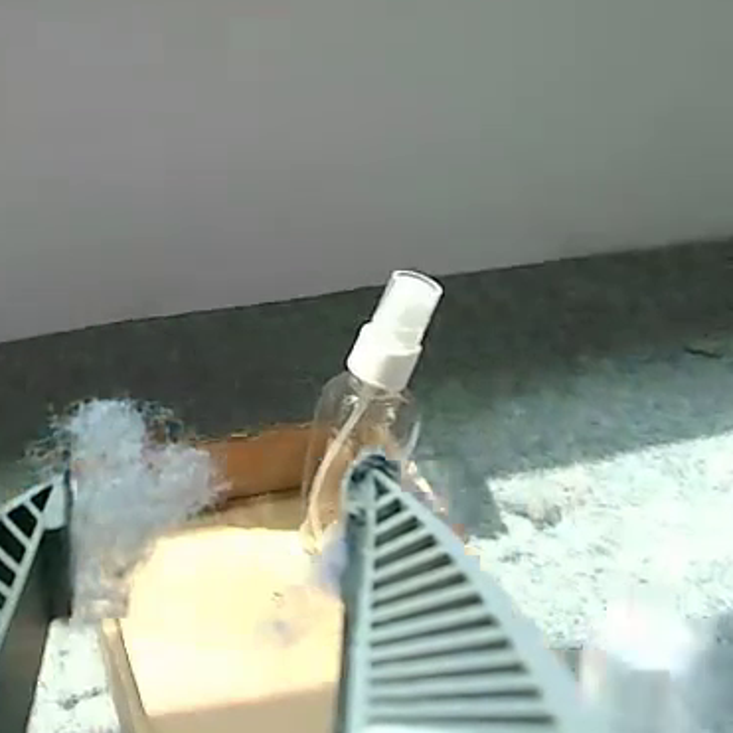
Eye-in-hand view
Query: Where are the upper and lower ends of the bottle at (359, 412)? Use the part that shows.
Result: (423, 275) and (297, 546)
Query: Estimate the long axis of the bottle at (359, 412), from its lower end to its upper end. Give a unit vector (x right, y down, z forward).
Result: [0.33, -0.75, -0.57]
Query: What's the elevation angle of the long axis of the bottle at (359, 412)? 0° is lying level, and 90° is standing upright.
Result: 81°.
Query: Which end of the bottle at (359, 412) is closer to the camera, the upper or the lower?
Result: The upper end.
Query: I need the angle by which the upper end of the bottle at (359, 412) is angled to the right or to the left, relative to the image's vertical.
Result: 25° to the right.
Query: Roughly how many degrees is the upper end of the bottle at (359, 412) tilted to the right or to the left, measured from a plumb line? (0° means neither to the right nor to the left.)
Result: 6° to the right.
